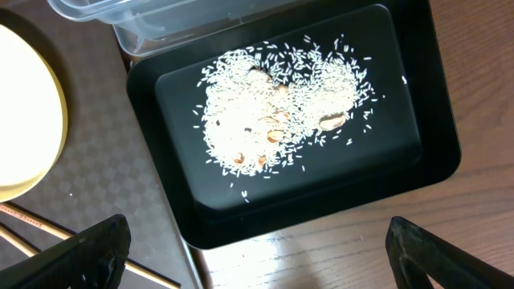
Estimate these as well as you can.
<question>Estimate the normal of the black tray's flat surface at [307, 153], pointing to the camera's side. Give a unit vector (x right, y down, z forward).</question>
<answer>x=0.00, y=0.15, z=-0.99</answer>
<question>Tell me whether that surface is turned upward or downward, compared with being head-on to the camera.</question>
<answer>down</answer>
